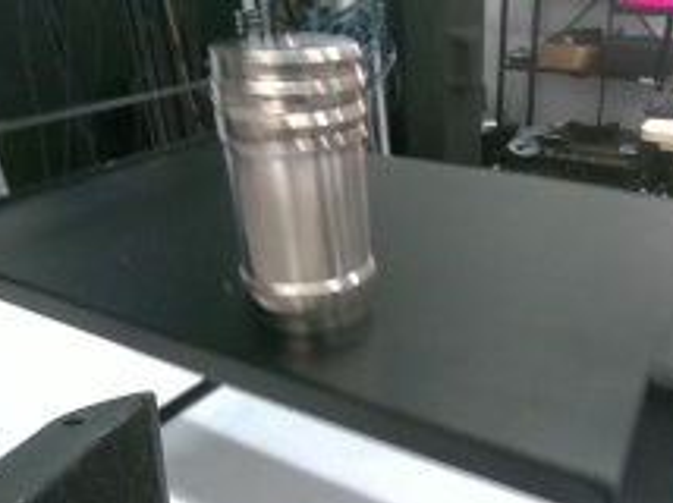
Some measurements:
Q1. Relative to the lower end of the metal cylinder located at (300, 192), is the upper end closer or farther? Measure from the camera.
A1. closer

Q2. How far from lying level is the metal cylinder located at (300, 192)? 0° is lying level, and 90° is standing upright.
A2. 88°

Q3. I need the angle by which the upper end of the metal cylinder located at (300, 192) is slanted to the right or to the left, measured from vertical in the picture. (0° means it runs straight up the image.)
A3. 8° left

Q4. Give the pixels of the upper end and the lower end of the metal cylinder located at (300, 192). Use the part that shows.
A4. (279, 35) and (318, 333)

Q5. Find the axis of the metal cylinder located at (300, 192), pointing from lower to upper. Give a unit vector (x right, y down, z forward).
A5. [-0.09, -0.92, -0.38]

